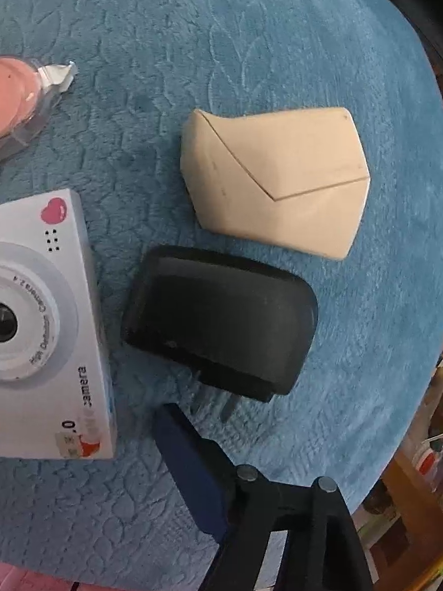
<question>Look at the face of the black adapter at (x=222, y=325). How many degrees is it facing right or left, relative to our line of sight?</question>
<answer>15 degrees right</answer>
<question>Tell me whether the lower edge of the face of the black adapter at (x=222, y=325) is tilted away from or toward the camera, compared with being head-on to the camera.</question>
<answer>away</answer>
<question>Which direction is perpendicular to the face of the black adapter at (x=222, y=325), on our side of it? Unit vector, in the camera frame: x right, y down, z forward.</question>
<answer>(0.25, 0.18, -0.95)</answer>
